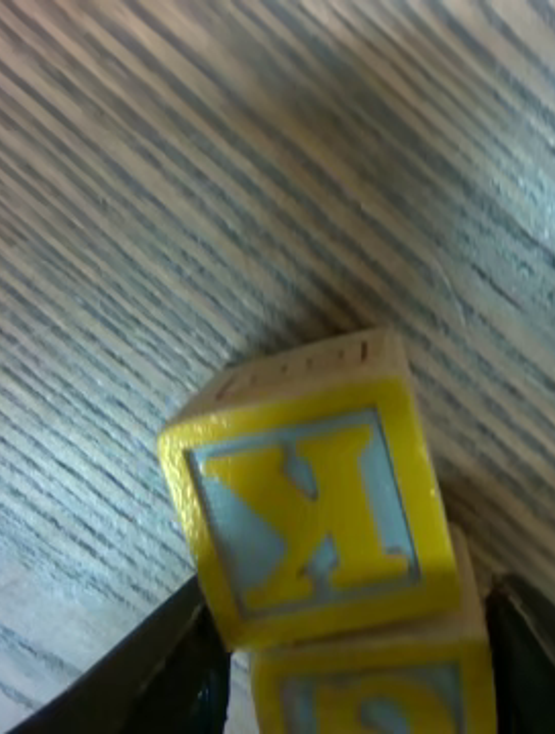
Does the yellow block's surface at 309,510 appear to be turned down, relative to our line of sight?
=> Yep.
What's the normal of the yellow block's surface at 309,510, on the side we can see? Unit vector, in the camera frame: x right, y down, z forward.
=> x=-0.15, y=0.19, z=-0.97
